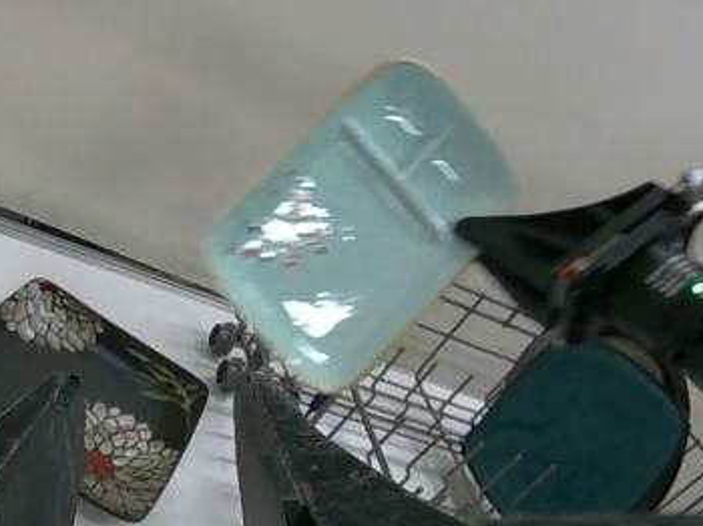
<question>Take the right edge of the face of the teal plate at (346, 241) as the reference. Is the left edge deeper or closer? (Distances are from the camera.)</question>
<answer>Closer</answer>
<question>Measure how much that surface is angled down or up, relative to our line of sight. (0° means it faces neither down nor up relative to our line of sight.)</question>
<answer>Up by 6 degrees</answer>
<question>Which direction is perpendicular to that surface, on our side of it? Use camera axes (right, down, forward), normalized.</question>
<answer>x=0.42, y=-0.06, z=-0.91</answer>
